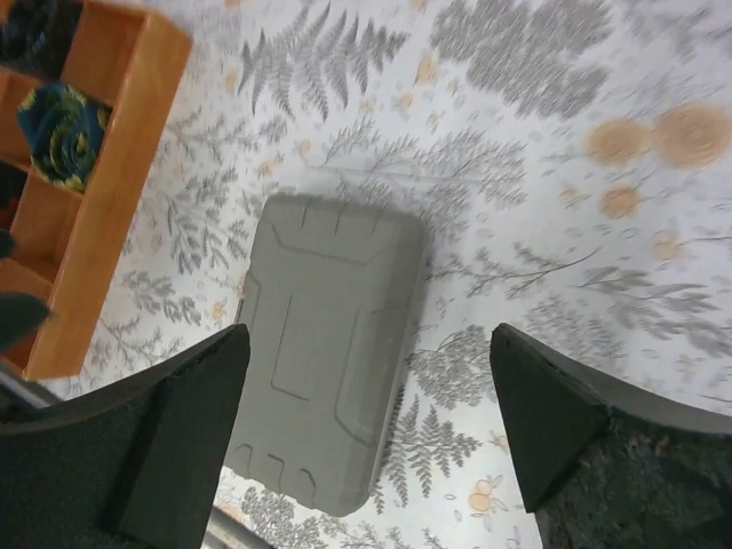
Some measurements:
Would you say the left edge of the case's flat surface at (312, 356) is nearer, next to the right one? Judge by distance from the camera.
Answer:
No
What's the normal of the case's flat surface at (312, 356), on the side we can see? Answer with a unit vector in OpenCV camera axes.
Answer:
x=-0.37, y=-0.10, z=-0.92
